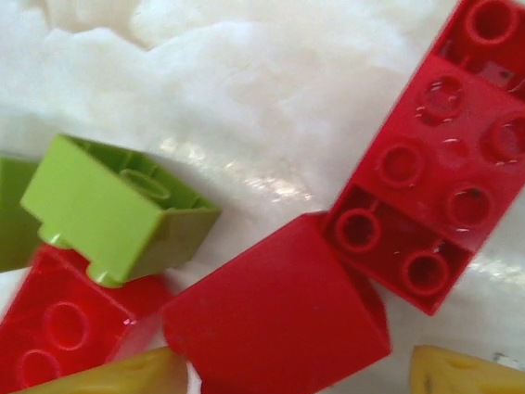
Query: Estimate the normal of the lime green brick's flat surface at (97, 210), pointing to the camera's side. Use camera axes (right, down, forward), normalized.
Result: (-0.27, -0.01, -0.96)
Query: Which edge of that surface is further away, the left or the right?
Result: Left
